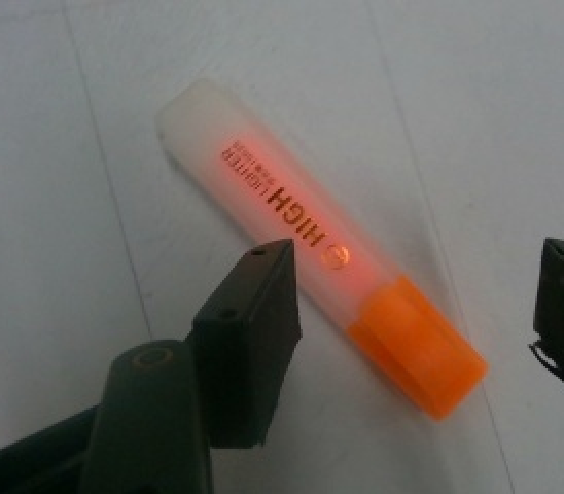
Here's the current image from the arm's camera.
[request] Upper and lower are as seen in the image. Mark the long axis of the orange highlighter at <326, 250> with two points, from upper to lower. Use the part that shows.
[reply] <179, 94> and <464, 397>
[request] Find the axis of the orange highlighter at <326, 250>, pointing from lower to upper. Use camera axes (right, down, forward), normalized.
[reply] [-0.68, -0.73, 0.09]
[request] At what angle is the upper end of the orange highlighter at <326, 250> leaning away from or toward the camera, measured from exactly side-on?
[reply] Away from the camera by 1 degree.
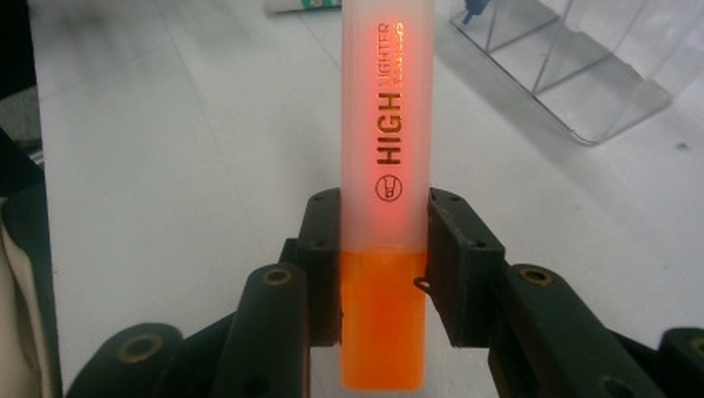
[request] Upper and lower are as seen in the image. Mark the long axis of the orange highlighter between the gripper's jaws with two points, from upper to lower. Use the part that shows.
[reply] <391, 0> and <378, 391>
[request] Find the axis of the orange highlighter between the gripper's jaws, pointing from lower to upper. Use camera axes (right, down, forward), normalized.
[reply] [0.03, -1.00, -0.06]
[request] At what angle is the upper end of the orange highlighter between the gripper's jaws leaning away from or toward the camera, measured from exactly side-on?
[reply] Toward the camera by 3 degrees.
